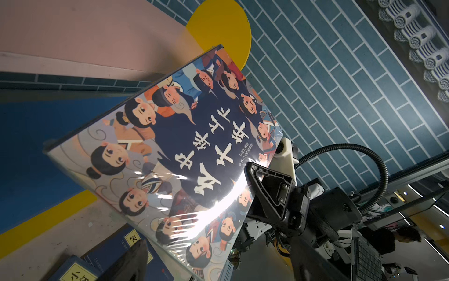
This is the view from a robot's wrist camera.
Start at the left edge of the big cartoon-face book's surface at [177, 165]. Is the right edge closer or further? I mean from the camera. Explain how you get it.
Normal (right, down, forward): x=0.63, y=-0.28, z=-0.73
Result: further
